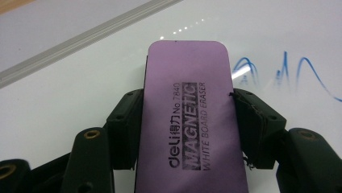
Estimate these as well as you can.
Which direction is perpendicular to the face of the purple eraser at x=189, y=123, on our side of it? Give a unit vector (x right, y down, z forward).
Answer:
[0.00, -0.42, -0.91]
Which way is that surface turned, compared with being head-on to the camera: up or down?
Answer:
up
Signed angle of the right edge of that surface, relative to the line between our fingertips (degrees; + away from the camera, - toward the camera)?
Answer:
0
